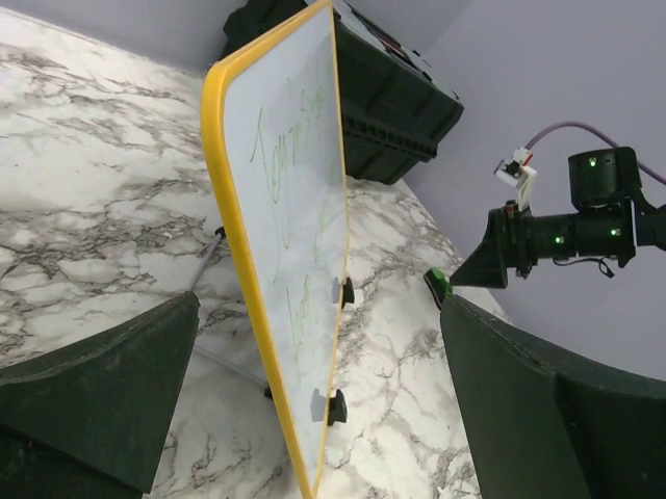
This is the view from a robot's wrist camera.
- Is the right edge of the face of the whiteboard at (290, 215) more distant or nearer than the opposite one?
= More distant
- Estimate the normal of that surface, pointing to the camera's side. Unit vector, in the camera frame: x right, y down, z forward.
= (0.99, -0.01, -0.13)
